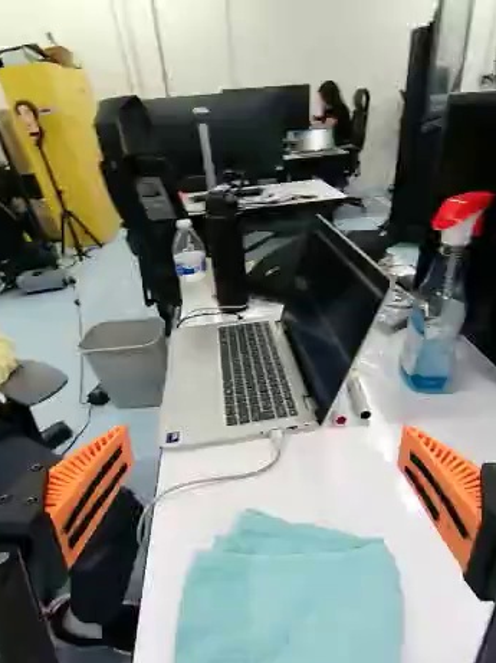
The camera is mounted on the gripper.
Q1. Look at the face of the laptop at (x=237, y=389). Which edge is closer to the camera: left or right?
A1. Right

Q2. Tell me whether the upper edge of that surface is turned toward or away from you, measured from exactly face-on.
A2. Away

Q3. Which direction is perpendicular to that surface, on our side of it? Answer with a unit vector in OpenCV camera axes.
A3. x=-0.09, y=-0.85, z=-0.52

